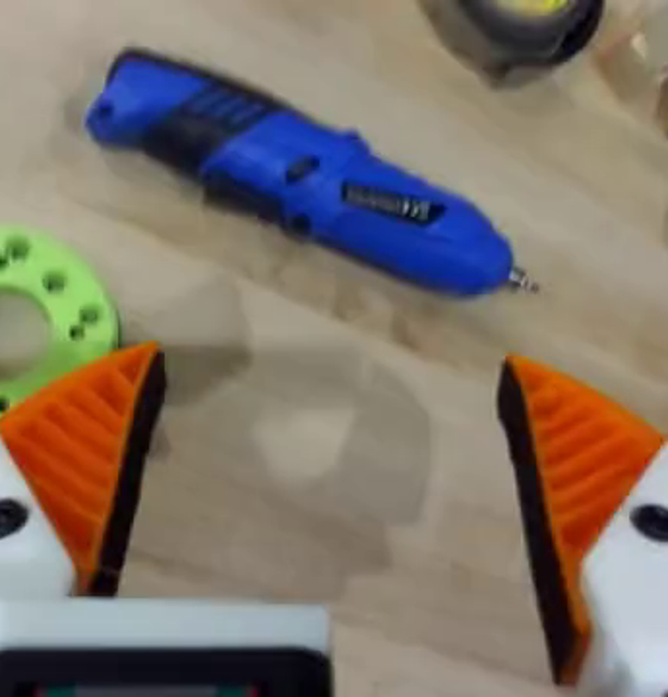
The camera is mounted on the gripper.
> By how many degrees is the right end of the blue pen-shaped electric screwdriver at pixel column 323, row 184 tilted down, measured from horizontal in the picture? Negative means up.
27
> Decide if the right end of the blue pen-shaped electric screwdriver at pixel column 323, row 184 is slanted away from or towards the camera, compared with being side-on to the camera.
away
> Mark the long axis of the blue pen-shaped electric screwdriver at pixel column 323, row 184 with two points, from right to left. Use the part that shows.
column 532, row 289 and column 103, row 74
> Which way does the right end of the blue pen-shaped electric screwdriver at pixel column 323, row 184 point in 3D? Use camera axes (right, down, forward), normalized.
x=0.88, y=0.40, z=0.25
